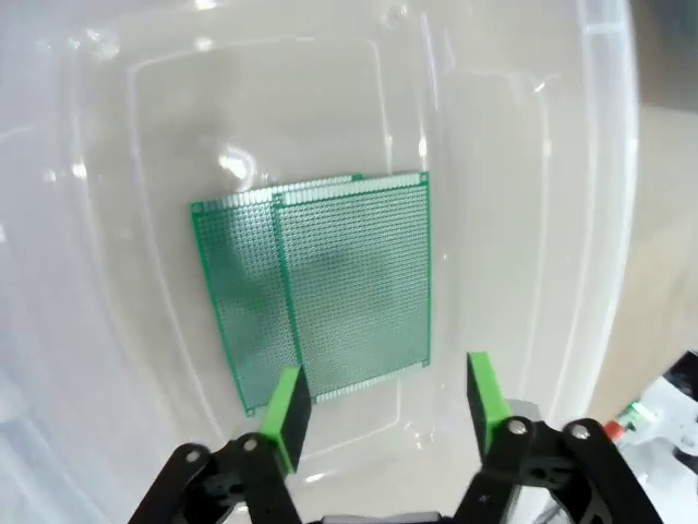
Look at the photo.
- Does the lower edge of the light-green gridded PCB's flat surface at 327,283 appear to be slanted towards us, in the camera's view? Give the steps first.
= Normal (right, down, forward): (0.36, 0.32, -0.88)
Result: No.
